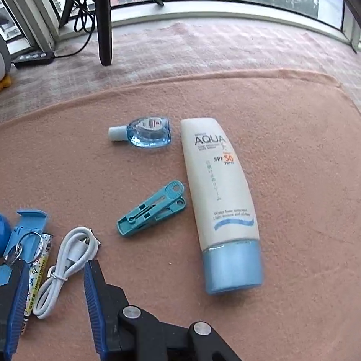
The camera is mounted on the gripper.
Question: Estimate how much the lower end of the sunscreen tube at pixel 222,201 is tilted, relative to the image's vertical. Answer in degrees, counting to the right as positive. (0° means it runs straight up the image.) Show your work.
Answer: Ends: lower 235,291; upper 193,115
Result: 13

